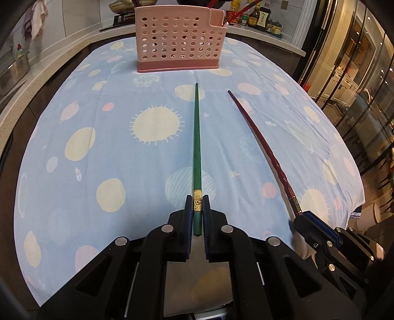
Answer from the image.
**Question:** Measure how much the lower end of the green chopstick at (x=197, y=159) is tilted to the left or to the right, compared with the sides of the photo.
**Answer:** 1° to the right

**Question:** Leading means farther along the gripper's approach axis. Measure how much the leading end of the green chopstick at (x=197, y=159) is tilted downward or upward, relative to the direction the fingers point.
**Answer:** 40° upward

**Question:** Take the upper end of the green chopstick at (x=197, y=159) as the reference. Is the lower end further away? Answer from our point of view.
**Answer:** No

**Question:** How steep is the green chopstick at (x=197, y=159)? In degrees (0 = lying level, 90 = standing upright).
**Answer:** 3°

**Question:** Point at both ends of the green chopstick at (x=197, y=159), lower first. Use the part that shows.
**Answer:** (x=198, y=236) and (x=196, y=83)

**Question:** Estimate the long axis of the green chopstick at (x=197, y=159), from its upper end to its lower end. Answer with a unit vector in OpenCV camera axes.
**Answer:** (0.01, 0.83, -0.56)

